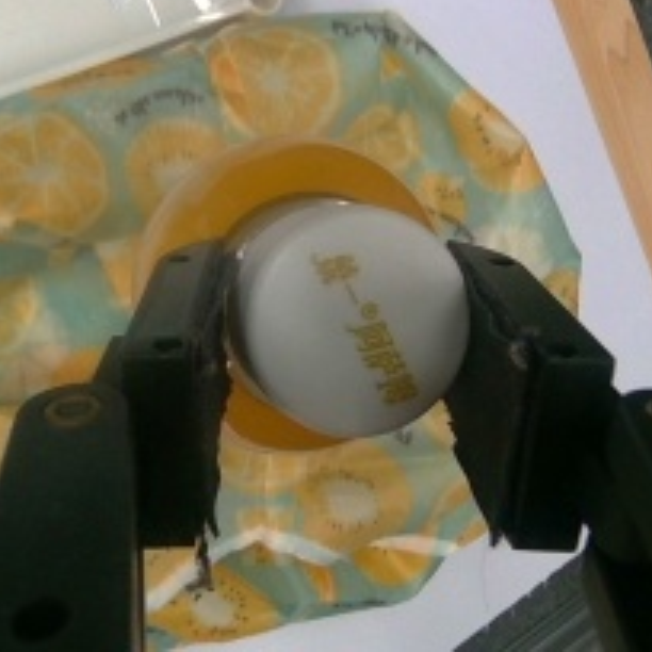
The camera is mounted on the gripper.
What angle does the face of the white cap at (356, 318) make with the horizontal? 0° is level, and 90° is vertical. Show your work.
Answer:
Normal (right, down, forward): (0.18, 0.03, -0.98)
Up: (0.40, 0.10, -0.91)
Result: 13 deg
